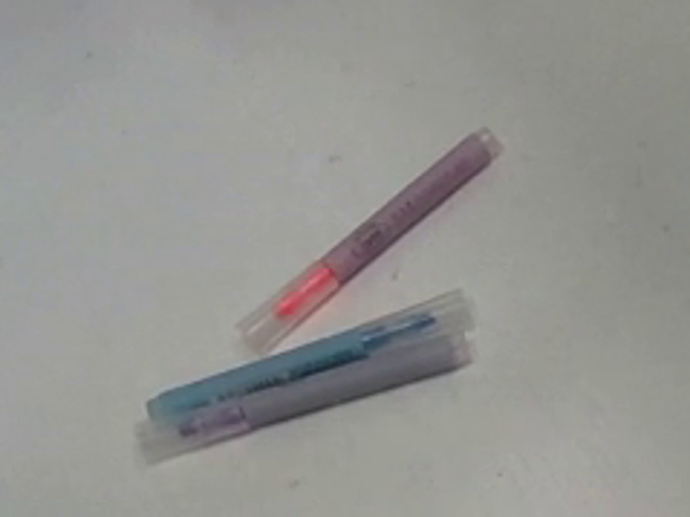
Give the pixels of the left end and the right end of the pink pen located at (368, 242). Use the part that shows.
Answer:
(245, 346) and (493, 137)
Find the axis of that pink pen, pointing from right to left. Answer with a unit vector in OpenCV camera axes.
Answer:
x=-0.75, y=0.63, z=-0.21
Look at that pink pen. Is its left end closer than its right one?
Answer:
yep
